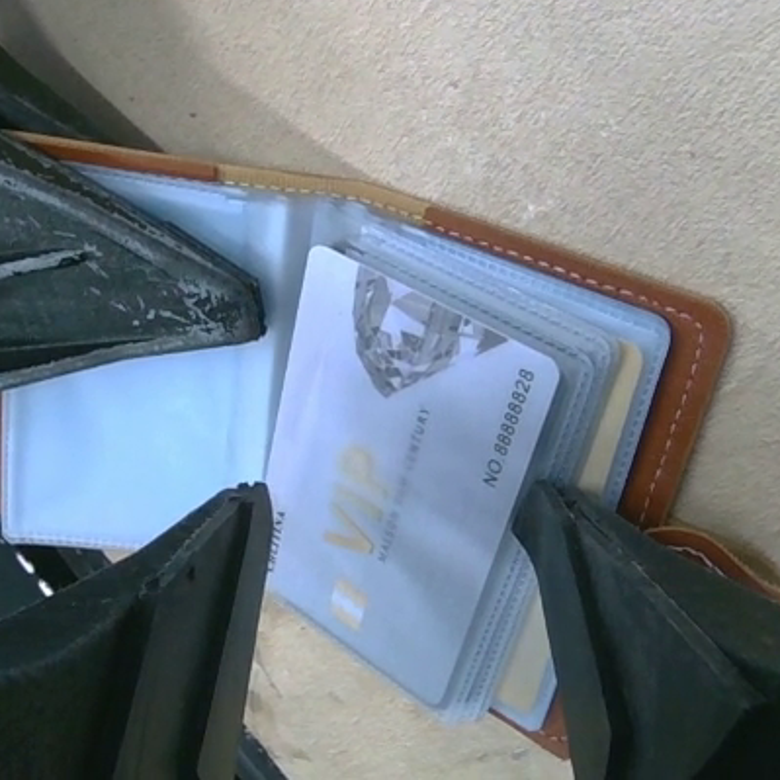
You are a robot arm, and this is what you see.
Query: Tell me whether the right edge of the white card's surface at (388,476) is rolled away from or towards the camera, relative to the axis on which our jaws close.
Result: Towards
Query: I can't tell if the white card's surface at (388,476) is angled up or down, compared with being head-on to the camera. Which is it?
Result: Down
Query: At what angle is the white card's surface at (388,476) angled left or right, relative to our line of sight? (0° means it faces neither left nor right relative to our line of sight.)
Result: Left by 38°
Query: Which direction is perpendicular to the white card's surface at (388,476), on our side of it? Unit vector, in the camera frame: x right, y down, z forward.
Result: (-0.57, 0.30, -0.77)
